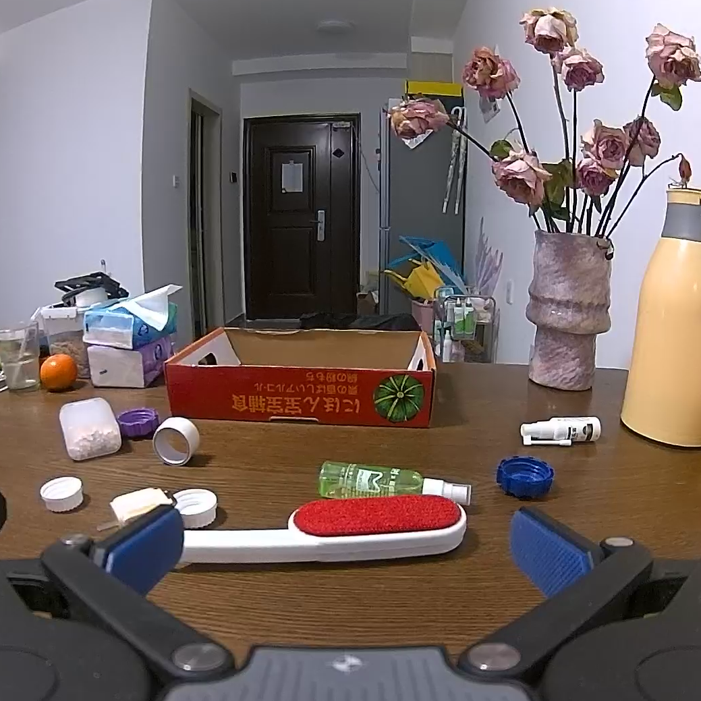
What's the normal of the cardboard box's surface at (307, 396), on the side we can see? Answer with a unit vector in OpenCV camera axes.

x=-0.08, y=0.29, z=-0.95

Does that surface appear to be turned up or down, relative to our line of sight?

down

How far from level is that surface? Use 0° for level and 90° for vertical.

88 deg

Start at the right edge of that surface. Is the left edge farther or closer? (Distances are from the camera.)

farther

